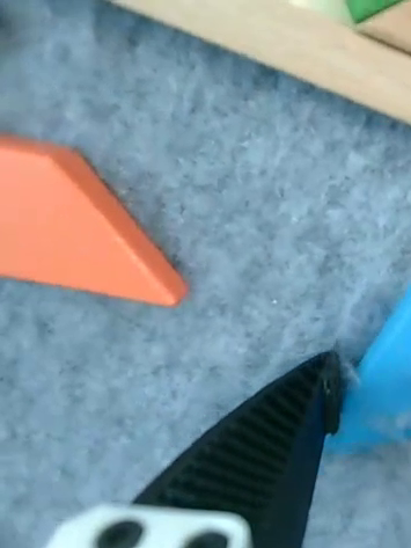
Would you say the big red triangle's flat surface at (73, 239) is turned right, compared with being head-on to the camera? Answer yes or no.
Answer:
No
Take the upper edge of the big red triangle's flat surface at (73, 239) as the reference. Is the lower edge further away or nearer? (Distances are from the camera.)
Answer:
Further away
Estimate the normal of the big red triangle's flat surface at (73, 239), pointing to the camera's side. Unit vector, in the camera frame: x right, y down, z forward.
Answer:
[-0.29, 0.42, -0.86]
